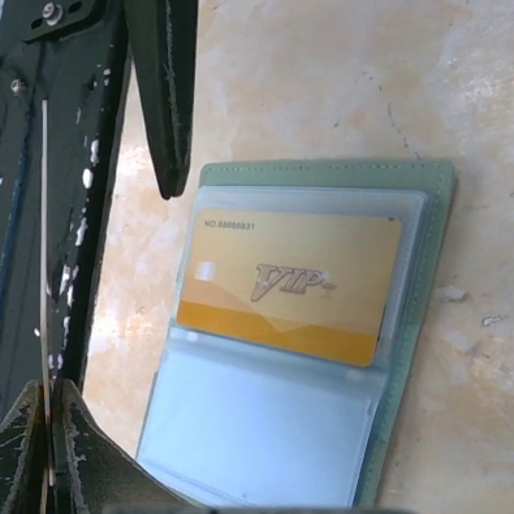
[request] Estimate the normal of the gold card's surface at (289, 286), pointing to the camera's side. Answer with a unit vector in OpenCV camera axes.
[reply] (-0.44, -0.20, -0.88)
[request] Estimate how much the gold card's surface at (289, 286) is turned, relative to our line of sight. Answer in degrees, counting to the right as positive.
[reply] -23
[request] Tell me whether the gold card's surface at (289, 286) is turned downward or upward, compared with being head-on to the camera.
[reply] Up
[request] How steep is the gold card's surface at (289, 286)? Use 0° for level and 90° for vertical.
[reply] 2 degrees
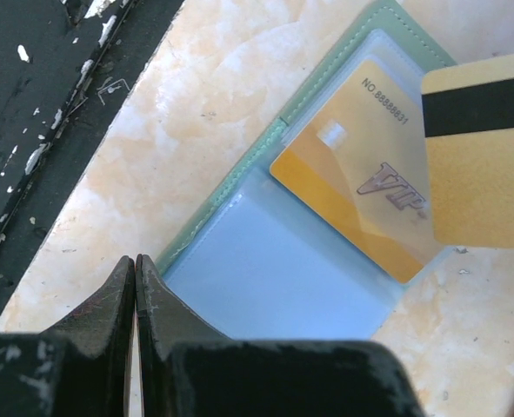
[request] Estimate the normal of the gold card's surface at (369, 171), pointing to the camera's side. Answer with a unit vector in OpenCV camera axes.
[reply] (0.32, 0.27, -0.91)
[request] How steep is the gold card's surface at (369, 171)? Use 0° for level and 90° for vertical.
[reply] 3 degrees
